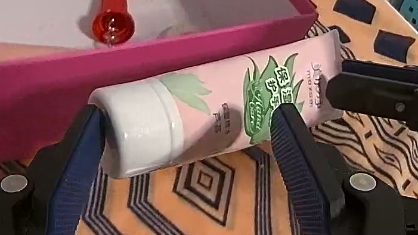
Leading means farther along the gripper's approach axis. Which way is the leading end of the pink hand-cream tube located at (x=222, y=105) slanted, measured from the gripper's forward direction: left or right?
right

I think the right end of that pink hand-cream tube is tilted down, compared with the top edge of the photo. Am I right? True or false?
false

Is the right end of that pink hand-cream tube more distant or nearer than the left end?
more distant

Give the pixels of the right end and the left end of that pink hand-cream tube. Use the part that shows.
(x=346, y=55) and (x=95, y=146)

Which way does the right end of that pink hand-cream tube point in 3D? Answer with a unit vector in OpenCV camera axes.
x=0.81, y=-0.30, z=0.50

